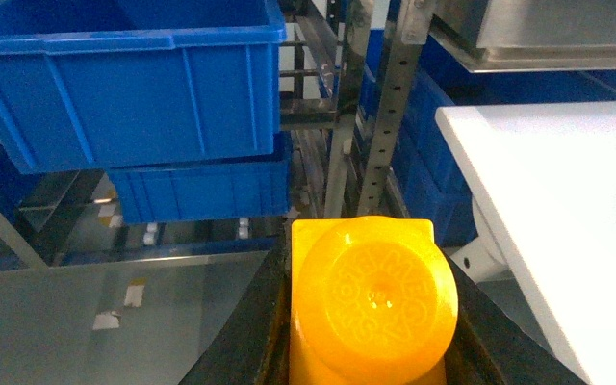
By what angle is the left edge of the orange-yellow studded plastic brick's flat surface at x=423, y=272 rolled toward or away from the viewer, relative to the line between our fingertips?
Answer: 1° away from the viewer
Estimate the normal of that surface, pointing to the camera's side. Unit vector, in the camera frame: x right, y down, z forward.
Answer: x=-0.06, y=-0.24, z=-0.97
